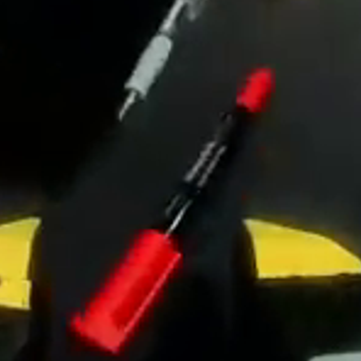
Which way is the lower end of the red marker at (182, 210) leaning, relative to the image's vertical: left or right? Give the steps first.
Ends: lower (91, 344); upper (265, 68)
Result: left

